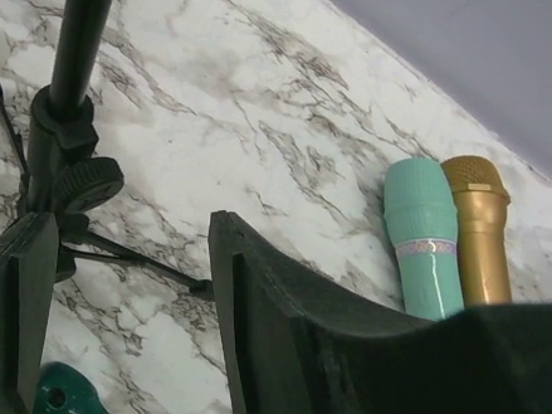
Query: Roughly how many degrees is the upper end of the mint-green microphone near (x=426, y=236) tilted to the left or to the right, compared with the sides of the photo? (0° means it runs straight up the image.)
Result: To the left by 9°
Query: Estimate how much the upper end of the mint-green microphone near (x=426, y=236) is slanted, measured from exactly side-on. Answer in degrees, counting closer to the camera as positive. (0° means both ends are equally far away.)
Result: -14
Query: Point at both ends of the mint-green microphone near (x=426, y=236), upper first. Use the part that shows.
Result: (x=414, y=158) and (x=438, y=318)
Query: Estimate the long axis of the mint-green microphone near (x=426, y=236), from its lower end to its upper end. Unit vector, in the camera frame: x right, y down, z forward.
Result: x=-0.02, y=-0.95, z=0.31
